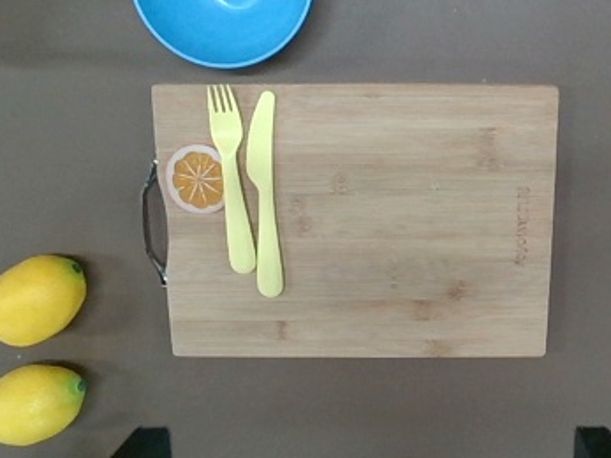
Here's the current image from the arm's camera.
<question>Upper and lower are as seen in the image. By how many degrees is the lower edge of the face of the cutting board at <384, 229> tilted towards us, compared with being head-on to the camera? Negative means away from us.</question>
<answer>-16</answer>
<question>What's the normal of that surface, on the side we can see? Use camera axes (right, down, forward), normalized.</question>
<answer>(-0.15, 0.27, -0.95)</answer>
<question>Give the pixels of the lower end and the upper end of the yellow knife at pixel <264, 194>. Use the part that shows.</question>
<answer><272, 296> and <257, 92></answer>
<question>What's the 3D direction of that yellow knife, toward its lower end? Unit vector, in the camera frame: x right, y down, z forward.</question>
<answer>(0.06, 0.96, 0.26)</answer>
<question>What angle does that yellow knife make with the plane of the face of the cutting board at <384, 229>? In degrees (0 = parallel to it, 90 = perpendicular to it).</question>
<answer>0°</answer>
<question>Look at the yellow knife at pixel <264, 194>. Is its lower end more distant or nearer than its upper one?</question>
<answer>More distant</answer>
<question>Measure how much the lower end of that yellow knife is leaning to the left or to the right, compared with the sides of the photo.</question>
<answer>Right by 4°</answer>
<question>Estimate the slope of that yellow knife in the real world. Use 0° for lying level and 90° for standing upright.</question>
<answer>0°</answer>
